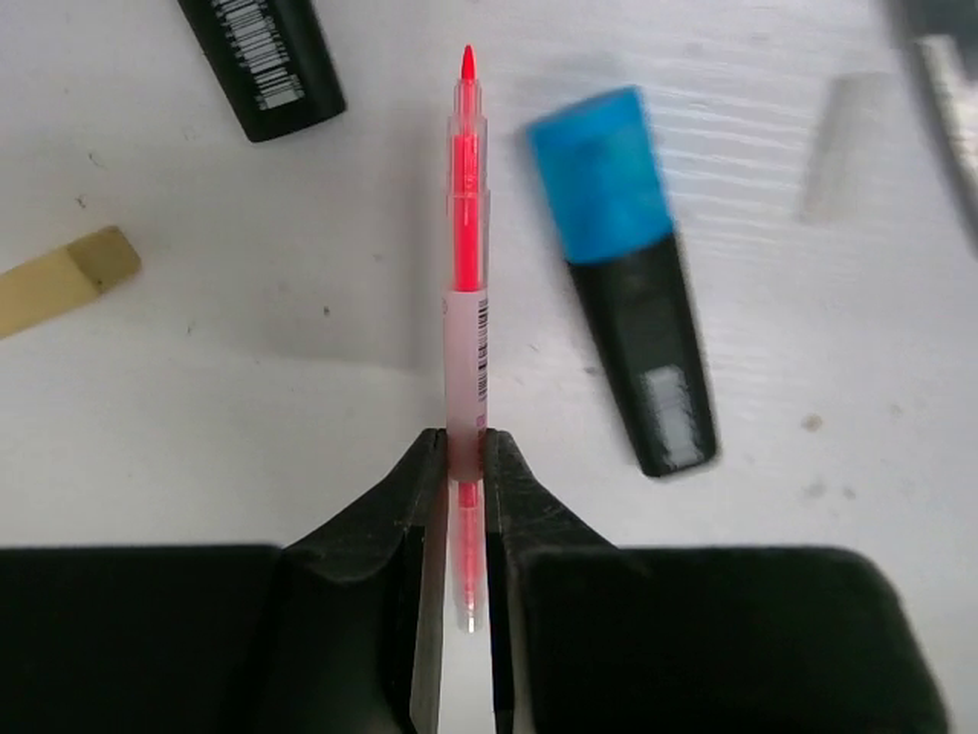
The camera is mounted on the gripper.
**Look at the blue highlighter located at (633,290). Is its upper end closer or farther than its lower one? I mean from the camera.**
Closer

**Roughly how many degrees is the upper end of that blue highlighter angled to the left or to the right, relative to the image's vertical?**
Left by 15 deg

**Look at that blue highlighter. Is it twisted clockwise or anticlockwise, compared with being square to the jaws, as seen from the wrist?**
Anticlockwise

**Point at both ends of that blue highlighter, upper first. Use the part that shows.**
(581,101) and (682,472)

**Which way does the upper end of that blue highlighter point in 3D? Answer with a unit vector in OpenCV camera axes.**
[-0.35, -0.82, -0.46]

